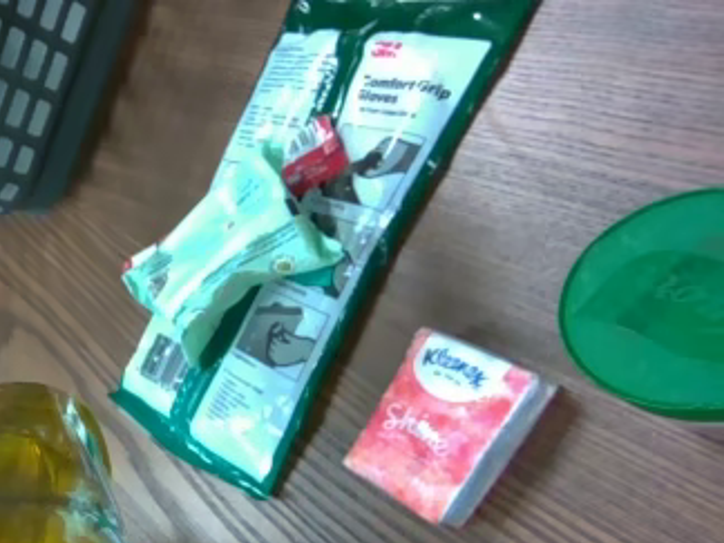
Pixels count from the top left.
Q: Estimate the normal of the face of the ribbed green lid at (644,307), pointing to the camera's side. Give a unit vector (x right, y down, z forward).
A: [-0.49, -0.25, -0.83]
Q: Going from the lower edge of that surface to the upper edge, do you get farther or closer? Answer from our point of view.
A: Farther.
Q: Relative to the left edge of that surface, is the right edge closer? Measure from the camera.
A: Yes.
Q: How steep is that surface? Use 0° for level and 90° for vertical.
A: 0°.
